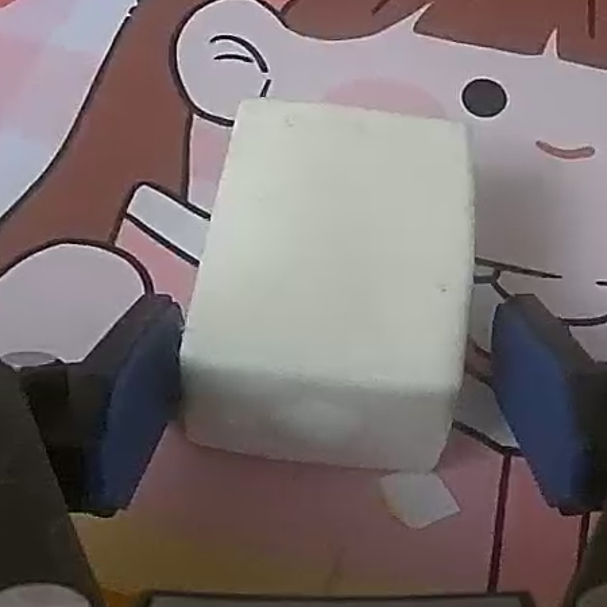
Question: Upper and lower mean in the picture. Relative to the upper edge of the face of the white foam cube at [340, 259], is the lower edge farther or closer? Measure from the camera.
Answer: closer

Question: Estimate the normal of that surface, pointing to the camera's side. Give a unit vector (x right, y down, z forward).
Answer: x=0.00, y=-0.53, z=-0.85

